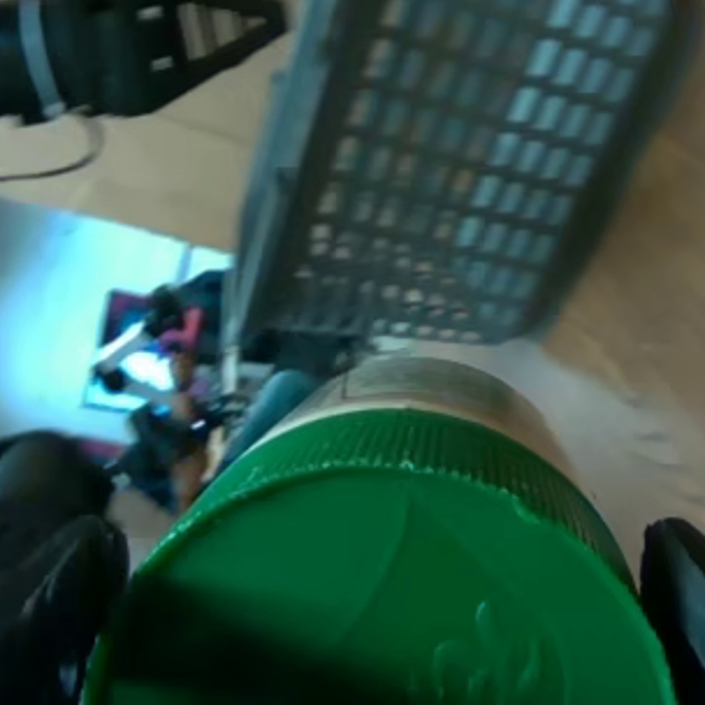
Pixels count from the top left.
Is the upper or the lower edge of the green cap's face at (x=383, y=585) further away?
the lower edge

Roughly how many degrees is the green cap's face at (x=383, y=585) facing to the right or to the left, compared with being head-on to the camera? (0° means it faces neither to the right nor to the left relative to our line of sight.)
5° to the left

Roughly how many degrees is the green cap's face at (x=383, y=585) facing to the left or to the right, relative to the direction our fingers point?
3° to the left

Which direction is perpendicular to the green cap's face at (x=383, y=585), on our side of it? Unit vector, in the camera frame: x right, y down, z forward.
[-0.12, 0.24, -0.96]

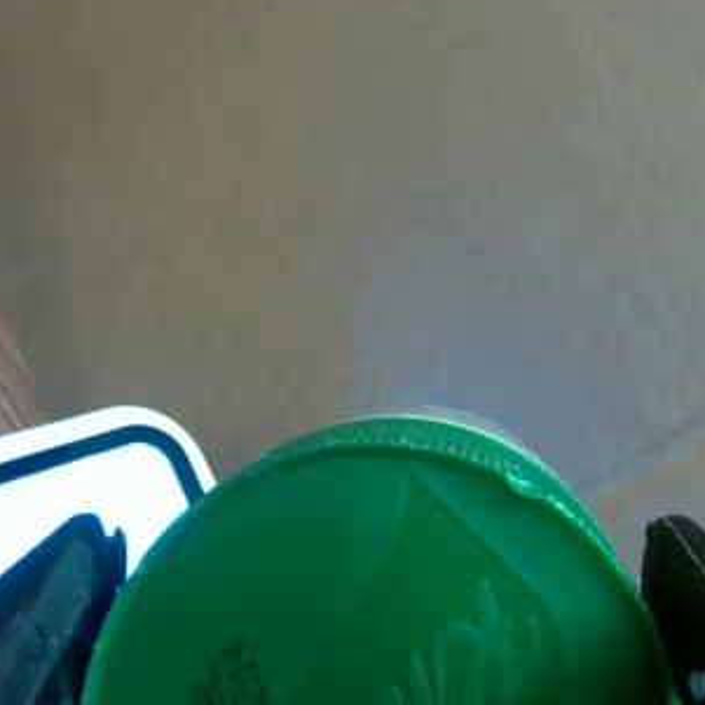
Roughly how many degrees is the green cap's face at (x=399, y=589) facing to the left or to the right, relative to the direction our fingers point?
0°

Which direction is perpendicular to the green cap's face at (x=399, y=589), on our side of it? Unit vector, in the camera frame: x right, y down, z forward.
[-0.06, -0.05, -1.00]

